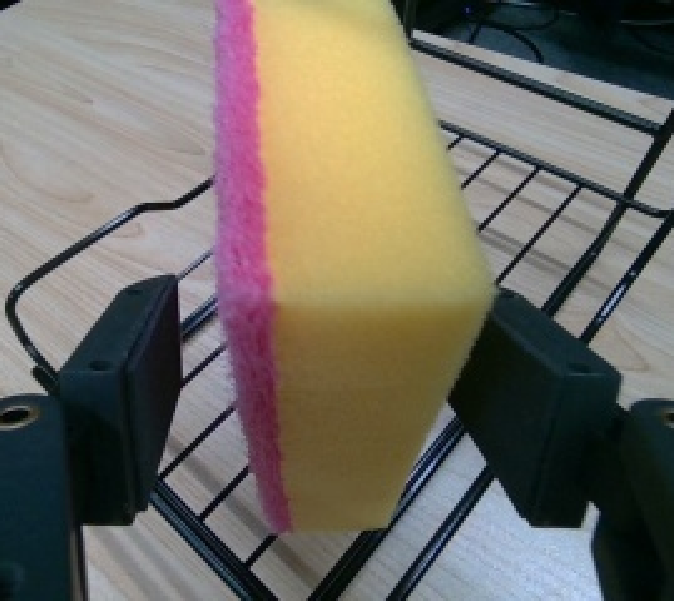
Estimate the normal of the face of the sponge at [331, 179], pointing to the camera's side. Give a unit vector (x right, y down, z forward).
x=0.10, y=-0.56, z=-0.82
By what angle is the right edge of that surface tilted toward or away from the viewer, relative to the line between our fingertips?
1 degree toward
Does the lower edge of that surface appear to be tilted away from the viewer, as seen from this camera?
no
